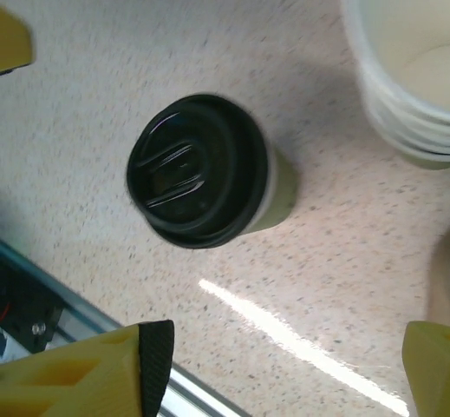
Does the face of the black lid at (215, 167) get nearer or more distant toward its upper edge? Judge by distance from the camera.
more distant
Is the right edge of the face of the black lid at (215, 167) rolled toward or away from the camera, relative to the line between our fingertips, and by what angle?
toward by 21 degrees
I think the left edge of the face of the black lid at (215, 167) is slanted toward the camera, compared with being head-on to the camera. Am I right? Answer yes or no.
no
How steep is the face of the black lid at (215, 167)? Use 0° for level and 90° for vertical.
3 degrees
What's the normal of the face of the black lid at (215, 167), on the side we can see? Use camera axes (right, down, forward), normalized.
[-0.51, -0.10, -0.85]
